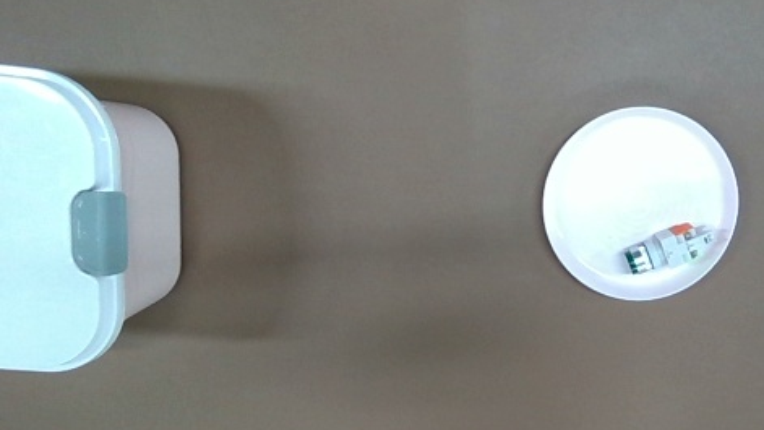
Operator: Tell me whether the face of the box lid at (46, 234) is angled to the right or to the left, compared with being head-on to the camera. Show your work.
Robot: Normal (right, down, forward): (-0.30, 0.14, -0.95)
Result: left
